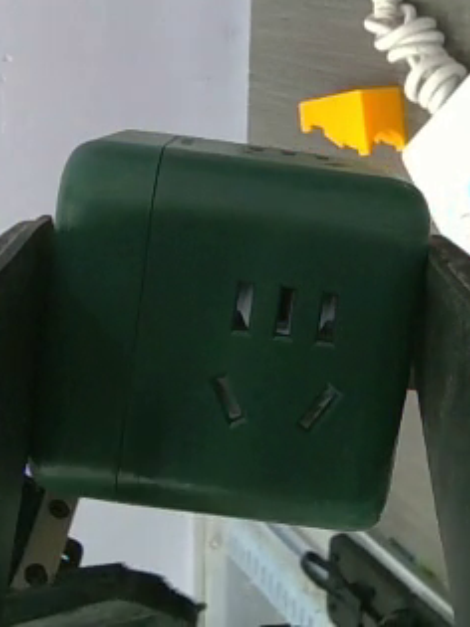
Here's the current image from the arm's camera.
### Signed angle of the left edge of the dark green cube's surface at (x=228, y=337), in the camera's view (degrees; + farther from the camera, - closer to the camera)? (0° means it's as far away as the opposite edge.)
3

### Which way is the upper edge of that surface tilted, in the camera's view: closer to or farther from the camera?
Closer to the camera

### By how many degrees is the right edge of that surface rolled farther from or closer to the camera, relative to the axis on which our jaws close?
Closer to the camera by 2°

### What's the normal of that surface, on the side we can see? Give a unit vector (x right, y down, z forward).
[-0.04, 0.15, -0.99]

